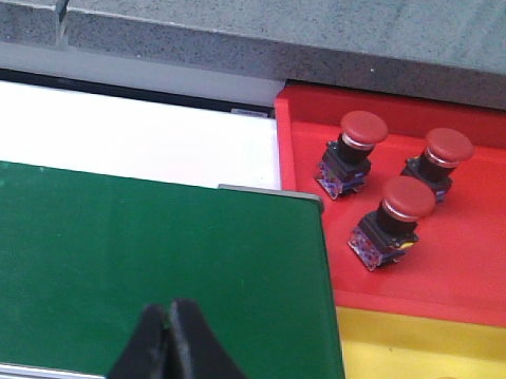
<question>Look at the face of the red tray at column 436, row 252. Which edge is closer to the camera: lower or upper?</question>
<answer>lower</answer>
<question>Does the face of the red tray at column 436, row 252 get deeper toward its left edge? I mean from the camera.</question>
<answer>no</answer>
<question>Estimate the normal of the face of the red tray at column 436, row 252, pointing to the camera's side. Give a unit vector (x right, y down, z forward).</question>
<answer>(0.22, -0.67, -0.71)</answer>
